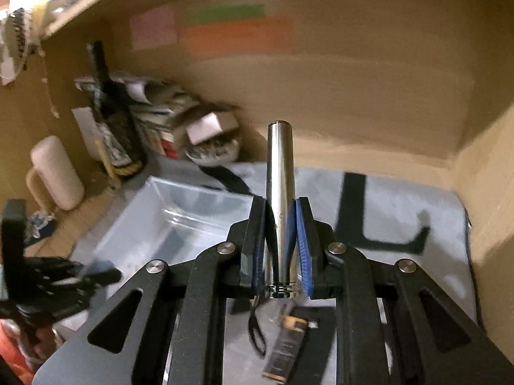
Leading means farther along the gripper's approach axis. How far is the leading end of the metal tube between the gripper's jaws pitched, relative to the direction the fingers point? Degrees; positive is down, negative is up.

-46

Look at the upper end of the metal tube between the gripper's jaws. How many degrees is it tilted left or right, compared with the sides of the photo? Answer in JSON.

{"direction": "right", "degrees": 2}

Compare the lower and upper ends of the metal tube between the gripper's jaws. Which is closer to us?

lower

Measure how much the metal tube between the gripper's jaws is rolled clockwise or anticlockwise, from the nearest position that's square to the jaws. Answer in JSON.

{"direction": "clockwise", "degrees": 2}

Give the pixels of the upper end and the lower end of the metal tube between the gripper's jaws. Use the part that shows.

(282, 120) and (276, 297)

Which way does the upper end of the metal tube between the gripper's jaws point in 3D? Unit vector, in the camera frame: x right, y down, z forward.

x=0.07, y=-0.95, z=0.31

